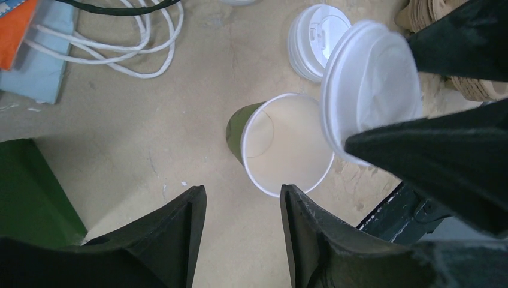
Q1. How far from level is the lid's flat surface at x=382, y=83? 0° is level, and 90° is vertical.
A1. 15°

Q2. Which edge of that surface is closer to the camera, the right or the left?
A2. left

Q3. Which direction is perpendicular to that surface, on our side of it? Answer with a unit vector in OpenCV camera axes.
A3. x=0.57, y=0.08, z=-0.82

